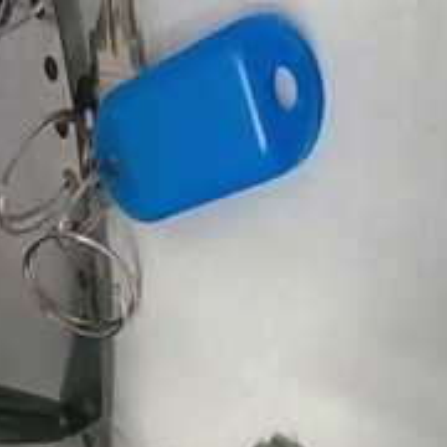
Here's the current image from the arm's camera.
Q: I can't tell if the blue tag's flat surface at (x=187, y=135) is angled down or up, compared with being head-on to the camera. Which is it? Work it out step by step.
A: Normal (right, down, forward): (-0.70, 0.22, -0.68)
Result: Down
